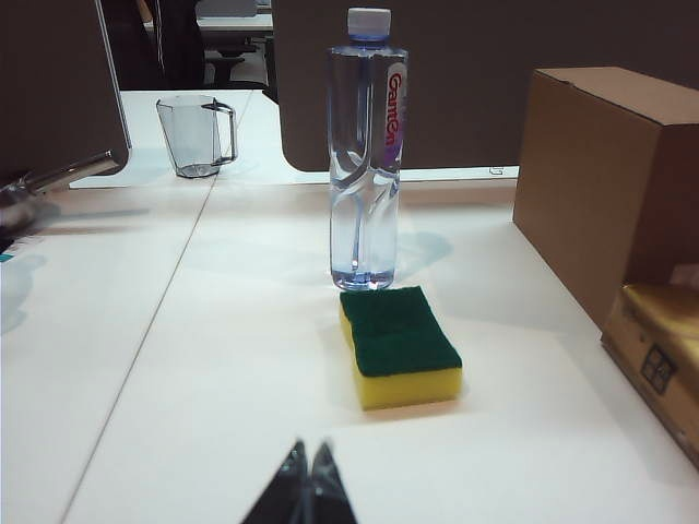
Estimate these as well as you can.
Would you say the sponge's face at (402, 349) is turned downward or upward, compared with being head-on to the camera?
up

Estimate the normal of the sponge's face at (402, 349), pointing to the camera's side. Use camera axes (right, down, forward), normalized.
[0.00, -0.88, -0.47]

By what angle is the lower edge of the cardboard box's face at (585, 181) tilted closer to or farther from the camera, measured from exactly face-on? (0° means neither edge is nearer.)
3° farther

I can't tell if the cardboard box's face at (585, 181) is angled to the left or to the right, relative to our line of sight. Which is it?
left

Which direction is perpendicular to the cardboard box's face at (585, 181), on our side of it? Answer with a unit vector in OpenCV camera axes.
[-1.00, 0.06, -0.01]

